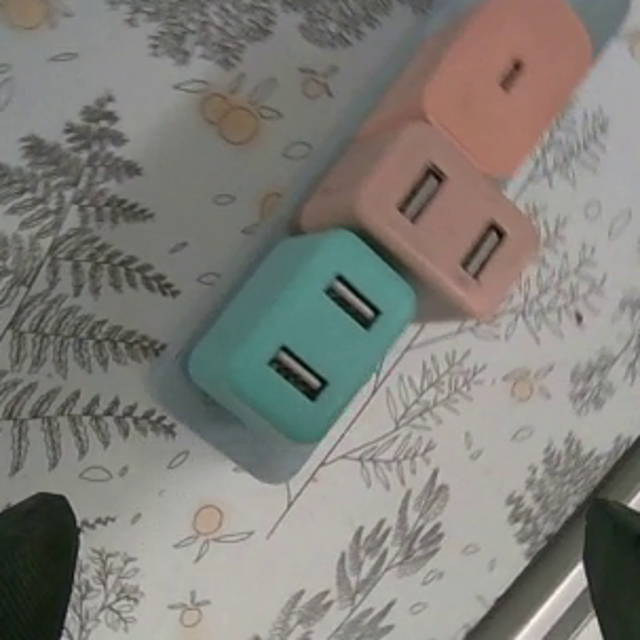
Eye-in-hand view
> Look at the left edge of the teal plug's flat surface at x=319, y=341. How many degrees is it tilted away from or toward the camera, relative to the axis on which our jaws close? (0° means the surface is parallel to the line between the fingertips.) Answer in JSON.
{"direction": "toward", "degrees": 20}
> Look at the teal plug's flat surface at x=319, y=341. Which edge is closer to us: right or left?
left
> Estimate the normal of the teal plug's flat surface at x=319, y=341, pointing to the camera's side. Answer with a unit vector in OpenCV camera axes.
x=0.32, y=-0.02, z=-0.95
